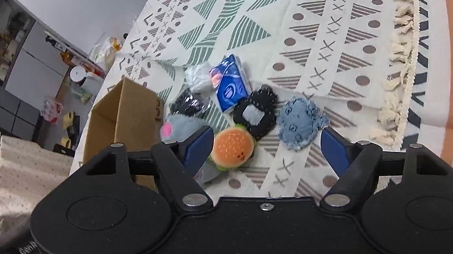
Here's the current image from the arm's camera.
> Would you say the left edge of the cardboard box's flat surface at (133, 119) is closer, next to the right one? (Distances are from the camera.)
Yes.
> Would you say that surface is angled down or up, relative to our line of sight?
Up.
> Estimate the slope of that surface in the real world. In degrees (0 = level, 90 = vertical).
83 degrees.
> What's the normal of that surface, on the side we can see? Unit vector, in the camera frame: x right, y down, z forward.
[0.72, -0.44, -0.53]
